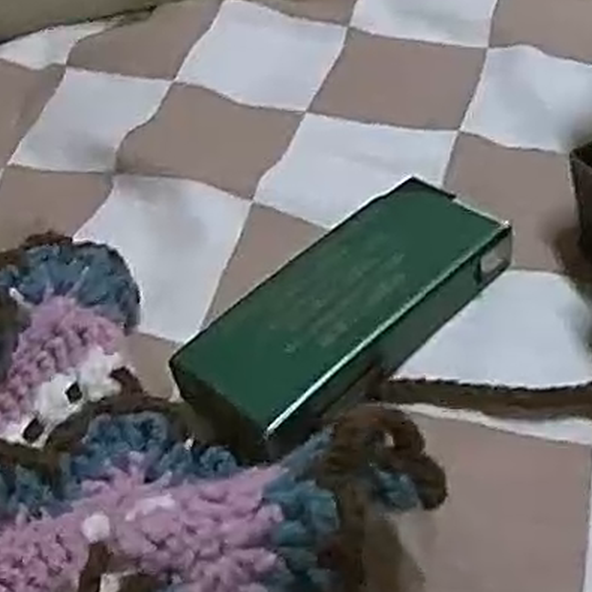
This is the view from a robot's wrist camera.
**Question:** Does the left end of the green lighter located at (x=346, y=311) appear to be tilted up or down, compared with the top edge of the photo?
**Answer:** Down

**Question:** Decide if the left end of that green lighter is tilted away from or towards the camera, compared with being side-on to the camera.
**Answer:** Towards

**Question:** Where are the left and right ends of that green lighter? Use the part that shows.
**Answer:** (x=205, y=427) and (x=492, y=201)

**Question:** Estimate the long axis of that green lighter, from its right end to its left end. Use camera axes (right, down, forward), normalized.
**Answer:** [-0.73, 0.54, -0.42]

